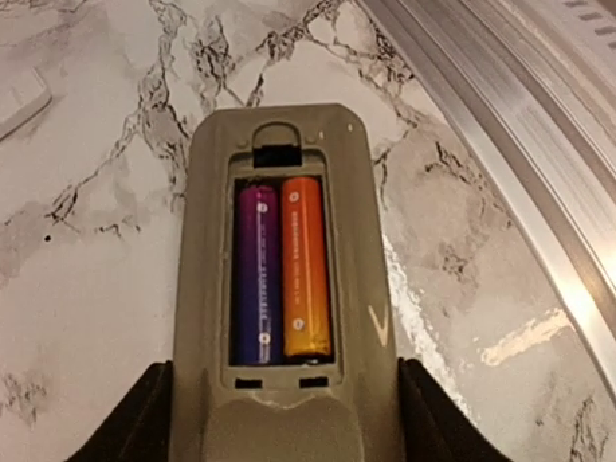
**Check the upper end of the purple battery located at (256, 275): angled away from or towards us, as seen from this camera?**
Away

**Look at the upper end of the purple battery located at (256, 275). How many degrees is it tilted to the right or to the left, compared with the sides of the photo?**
0 degrees

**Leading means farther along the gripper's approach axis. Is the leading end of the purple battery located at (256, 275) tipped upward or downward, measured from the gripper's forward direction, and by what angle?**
30 degrees up

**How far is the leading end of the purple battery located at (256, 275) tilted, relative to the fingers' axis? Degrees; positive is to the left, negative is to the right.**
1

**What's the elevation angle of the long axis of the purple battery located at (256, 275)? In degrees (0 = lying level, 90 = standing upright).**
1 degree

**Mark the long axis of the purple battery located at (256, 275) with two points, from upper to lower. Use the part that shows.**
(256, 186) and (257, 364)

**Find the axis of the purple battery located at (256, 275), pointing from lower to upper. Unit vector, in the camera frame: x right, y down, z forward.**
[-0.06, -0.90, 0.44]

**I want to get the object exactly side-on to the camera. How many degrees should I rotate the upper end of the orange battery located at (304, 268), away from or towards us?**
Turn it 24 degrees towards us

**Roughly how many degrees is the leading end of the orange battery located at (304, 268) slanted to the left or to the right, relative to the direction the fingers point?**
0 degrees

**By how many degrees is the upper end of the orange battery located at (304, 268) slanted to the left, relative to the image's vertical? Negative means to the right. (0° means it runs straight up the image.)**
2

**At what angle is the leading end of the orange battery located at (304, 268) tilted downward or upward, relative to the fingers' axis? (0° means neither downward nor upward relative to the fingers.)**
28 degrees up

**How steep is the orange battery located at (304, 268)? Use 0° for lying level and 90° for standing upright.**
0 degrees

